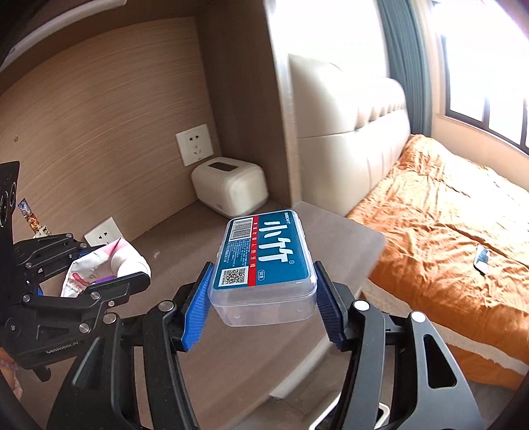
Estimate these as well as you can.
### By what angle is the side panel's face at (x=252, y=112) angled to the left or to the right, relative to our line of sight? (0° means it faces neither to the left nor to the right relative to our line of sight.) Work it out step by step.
Normal (right, down, forward): (-0.70, 0.49, -0.52)
Result: left by 48°

